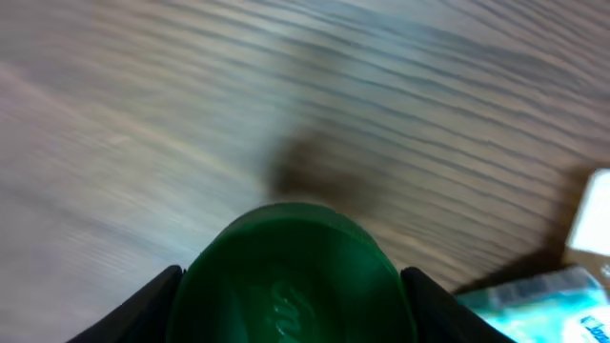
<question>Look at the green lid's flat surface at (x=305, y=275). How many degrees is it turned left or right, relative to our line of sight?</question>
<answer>left by 1 deg</answer>
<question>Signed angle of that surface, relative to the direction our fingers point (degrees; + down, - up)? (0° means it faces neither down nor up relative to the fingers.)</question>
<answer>-17</answer>
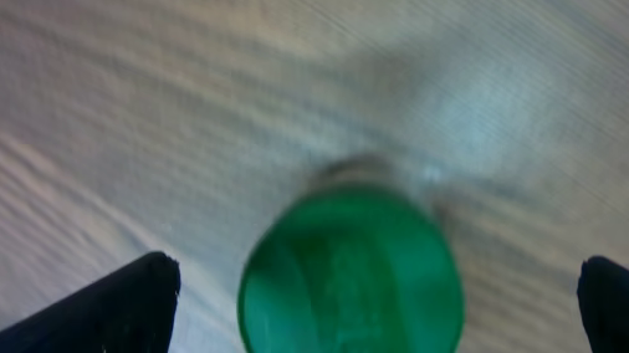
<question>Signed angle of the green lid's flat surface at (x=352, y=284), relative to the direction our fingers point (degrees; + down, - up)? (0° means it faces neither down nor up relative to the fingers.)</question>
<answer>-26</answer>
